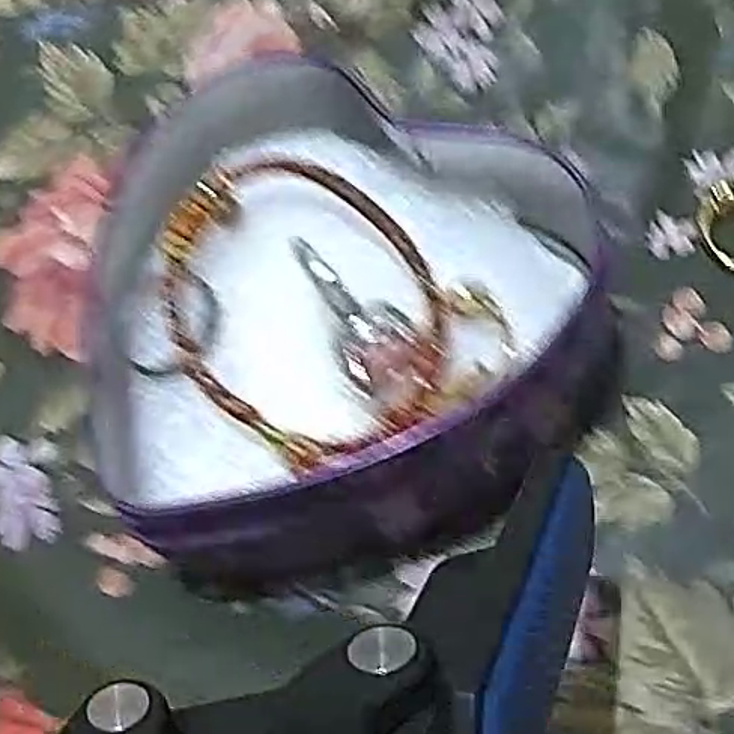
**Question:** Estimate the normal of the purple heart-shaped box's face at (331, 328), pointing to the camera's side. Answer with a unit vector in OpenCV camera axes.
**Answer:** x=-0.25, y=-0.47, z=-0.84

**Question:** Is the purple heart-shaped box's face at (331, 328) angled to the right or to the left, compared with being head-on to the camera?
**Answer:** To the left

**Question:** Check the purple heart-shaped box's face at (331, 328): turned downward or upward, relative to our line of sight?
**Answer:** Upward

